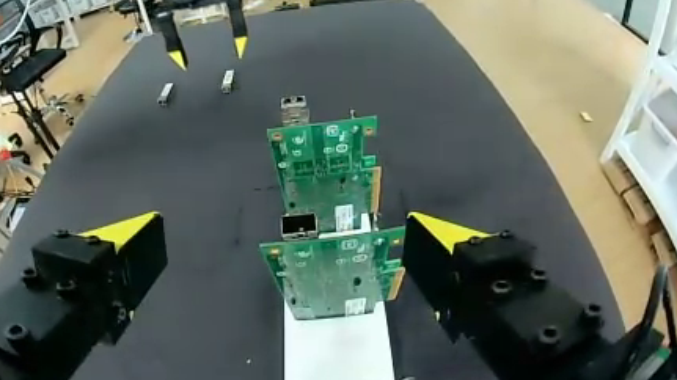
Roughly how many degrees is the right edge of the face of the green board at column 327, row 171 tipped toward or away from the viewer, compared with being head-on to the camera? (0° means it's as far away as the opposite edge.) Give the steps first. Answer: Normal (right, down, forward): (0.13, 0.77, -0.63)
Result: away from the viewer by 9 deg
